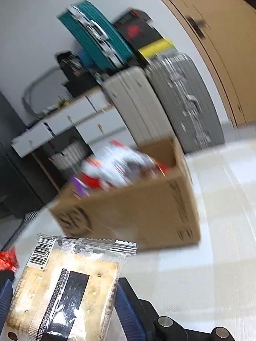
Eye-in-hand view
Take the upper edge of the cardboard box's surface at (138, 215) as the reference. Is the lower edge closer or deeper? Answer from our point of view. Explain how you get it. Normal (right, down, forward): (-0.20, 0.41, -0.89)
Result: deeper
